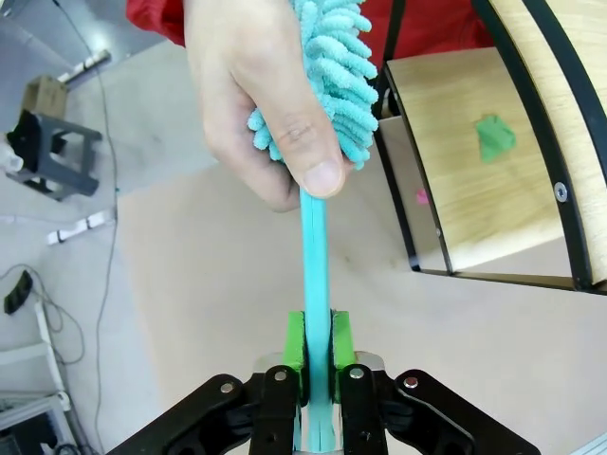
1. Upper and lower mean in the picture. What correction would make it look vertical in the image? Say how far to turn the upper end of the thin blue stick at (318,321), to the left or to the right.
Turn it to the right by 2°.
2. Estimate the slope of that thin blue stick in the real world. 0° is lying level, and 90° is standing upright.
2°.
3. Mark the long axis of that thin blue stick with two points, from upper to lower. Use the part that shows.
(313,189) and (322,452)
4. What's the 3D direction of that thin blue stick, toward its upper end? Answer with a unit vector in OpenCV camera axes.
(-0.03, -0.99, 0.14)
